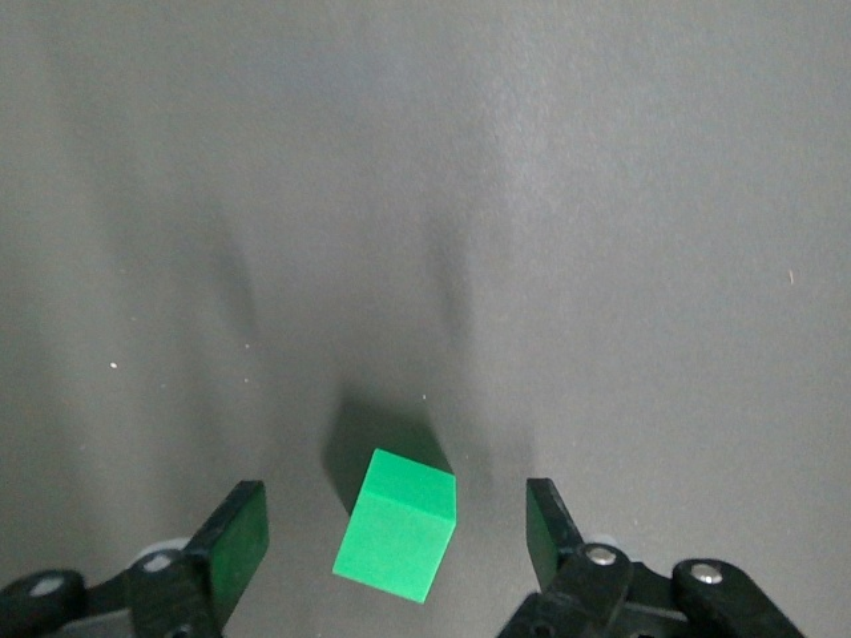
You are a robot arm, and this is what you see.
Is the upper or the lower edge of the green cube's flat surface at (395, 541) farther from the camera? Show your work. Normal (right, down, forward): (-0.05, 0.10, -0.99)
Result: lower
